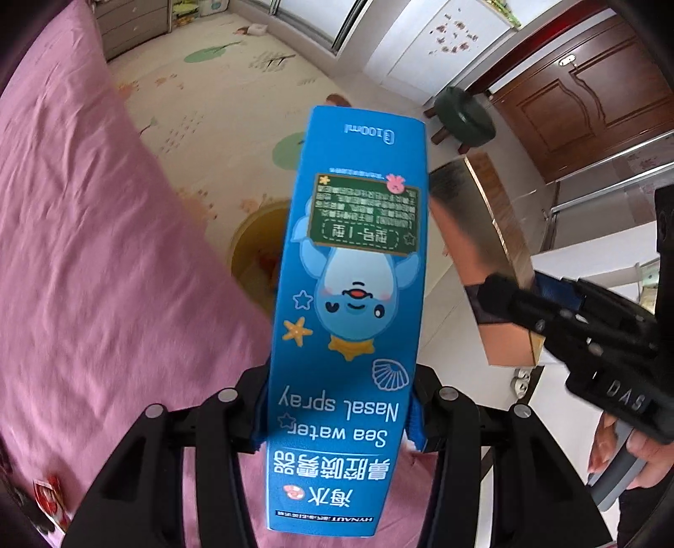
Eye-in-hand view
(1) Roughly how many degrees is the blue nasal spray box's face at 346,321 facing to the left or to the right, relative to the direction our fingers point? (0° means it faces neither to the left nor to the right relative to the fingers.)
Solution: 2 degrees right.
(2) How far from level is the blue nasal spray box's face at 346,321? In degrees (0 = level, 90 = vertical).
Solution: 19 degrees.
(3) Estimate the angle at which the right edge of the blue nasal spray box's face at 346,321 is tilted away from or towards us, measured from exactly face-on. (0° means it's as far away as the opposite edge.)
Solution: 5 degrees away.
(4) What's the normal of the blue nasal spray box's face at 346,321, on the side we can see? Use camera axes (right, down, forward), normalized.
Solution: (0.04, -0.12, -0.99)
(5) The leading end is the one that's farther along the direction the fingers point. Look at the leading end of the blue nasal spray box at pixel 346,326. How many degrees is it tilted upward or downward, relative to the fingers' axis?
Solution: 70 degrees up.
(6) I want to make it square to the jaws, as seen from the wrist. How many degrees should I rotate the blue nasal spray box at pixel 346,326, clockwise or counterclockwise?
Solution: Turn it 8 degrees CCW.
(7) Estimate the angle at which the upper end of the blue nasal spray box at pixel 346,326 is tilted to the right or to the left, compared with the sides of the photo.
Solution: 8 degrees right.
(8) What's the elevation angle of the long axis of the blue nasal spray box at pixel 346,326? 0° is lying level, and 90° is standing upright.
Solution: 7 degrees.
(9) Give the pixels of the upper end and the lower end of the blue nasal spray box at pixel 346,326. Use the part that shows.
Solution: 373,110 and 312,537
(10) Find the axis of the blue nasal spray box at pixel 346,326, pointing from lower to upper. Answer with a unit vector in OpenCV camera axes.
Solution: (0.14, -0.98, 0.12)
